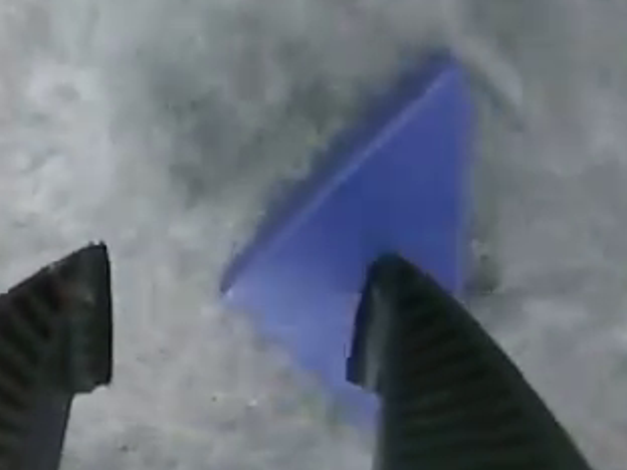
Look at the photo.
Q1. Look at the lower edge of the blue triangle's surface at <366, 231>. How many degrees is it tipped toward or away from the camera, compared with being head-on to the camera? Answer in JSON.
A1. {"direction": "away", "degrees": 32}

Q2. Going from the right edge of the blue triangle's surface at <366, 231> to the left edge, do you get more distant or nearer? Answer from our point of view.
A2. Nearer

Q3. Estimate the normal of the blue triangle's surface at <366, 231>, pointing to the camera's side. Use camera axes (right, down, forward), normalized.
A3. x=0.13, y=0.52, z=-0.84

